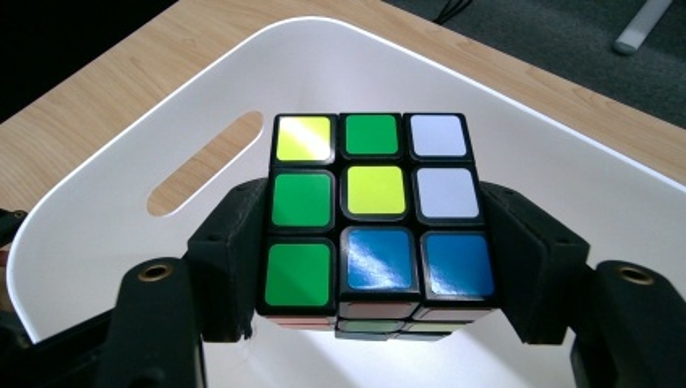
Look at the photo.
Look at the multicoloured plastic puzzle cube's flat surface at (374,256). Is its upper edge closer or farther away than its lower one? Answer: Farther away
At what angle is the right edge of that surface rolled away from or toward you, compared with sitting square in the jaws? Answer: Toward by 2°
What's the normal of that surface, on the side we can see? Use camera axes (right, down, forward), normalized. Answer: x=-0.02, y=-0.46, z=-0.89
